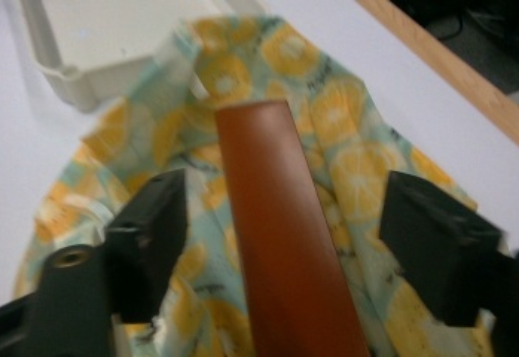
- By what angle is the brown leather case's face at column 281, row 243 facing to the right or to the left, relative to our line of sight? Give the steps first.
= Normal (right, down, forward): (0.06, -0.52, -0.85)
Result: Right by 7 degrees
